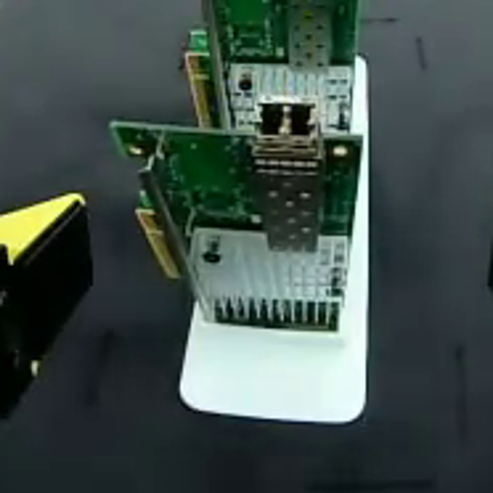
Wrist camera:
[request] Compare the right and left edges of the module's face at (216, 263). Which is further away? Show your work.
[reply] Normal (right, down, forward): (-0.12, 0.83, -0.55)
Result: the left edge
